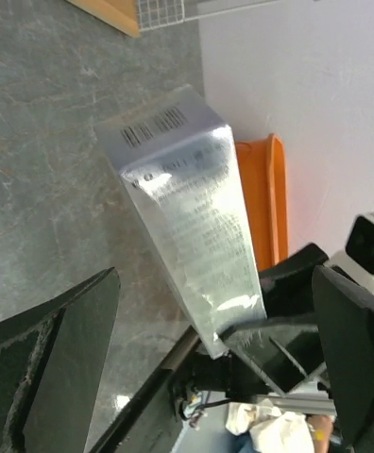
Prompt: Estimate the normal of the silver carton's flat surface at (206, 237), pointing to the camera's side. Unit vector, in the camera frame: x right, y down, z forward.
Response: (0.35, 0.66, -0.66)

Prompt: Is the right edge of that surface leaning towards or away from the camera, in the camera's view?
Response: Away.

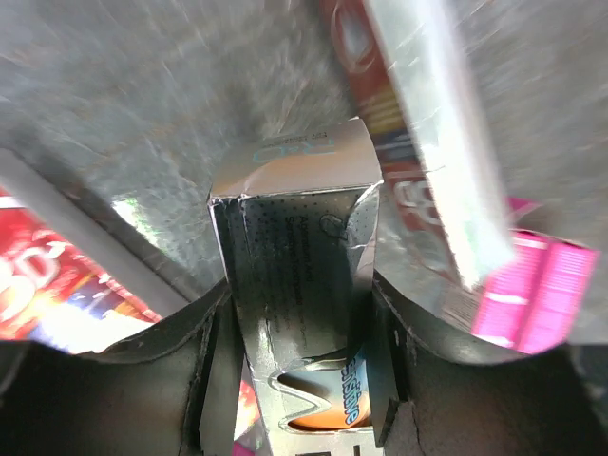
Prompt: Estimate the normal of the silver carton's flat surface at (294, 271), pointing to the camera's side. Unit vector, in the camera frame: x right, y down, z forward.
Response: (0.03, 0.47, -0.88)

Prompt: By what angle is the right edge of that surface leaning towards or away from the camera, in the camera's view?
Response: Away by 1 degree.

